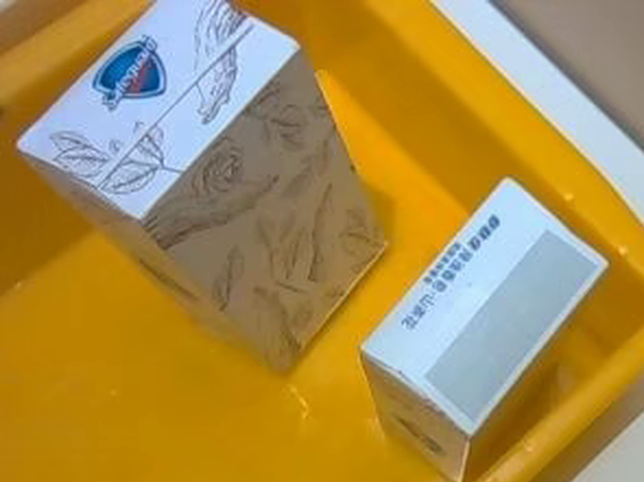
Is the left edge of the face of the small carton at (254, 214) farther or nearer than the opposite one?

nearer

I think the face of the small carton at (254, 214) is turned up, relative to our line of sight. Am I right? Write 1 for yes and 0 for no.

0

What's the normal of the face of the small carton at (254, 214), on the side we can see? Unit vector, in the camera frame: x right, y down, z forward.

x=0.74, y=0.47, z=-0.48

